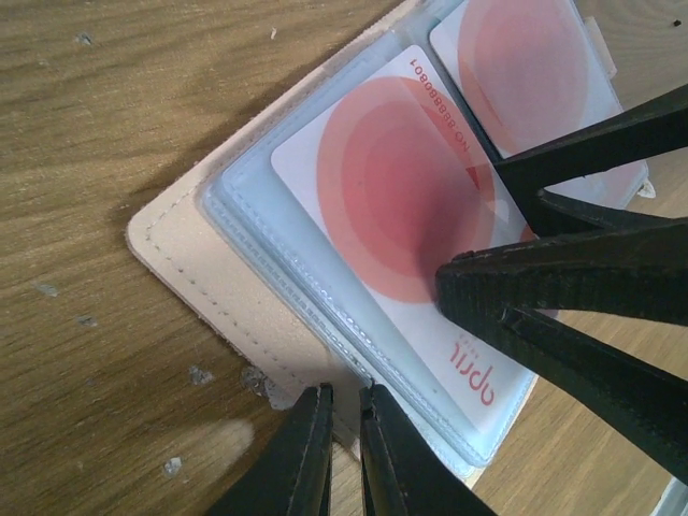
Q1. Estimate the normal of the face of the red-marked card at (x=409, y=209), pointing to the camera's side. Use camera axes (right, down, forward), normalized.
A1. [0.48, -0.07, -0.88]

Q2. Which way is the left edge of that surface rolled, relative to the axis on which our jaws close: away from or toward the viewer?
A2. toward the viewer

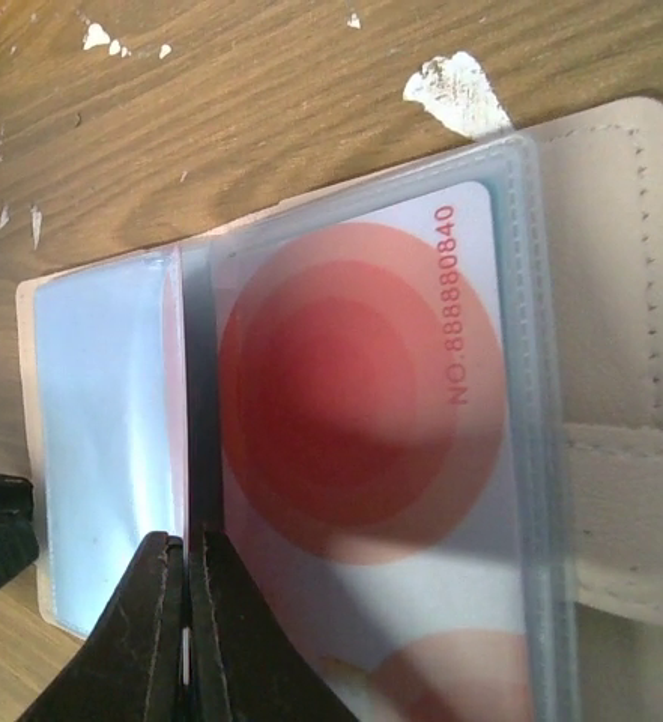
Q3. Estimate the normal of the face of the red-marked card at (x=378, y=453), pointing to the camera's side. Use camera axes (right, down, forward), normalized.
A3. [-0.56, 0.00, -0.83]

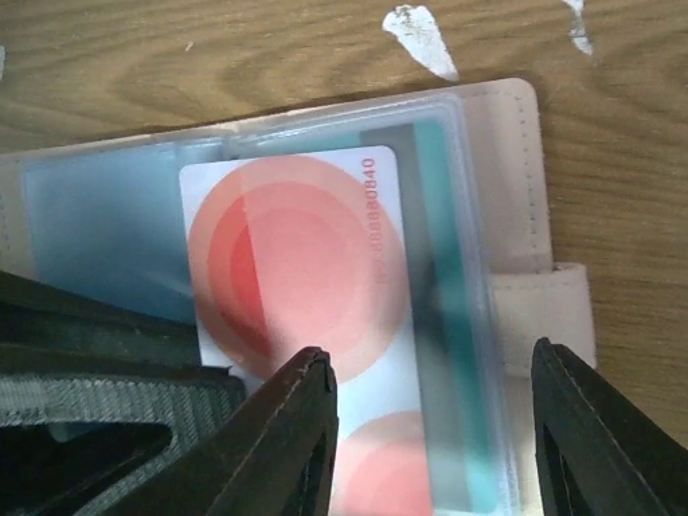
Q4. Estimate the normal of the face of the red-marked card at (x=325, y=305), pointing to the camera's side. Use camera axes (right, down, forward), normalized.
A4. [-0.43, 0.19, -0.88]

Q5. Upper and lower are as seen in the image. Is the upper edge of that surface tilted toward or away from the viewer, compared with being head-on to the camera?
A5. toward the viewer

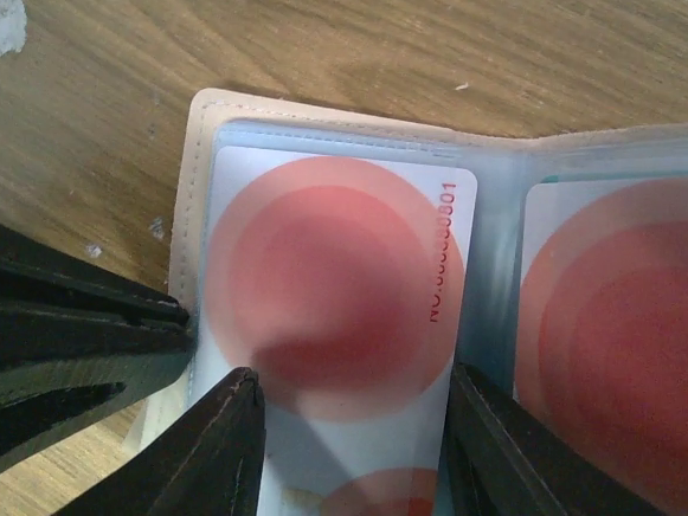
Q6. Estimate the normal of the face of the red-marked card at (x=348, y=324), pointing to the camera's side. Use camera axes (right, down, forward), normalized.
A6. [-0.16, 0.04, -0.99]

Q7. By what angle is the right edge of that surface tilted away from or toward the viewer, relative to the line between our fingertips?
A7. toward the viewer by 8°

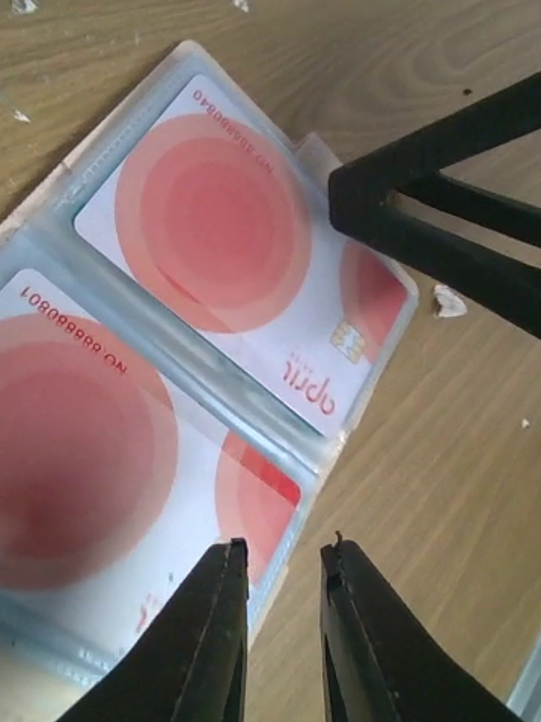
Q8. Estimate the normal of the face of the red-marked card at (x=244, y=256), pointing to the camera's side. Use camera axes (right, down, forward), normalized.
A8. [0.54, -0.13, -0.83]

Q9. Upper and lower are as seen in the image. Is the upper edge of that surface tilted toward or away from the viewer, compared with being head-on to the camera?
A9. away from the viewer

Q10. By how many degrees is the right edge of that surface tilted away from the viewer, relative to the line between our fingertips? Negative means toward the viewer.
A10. 34

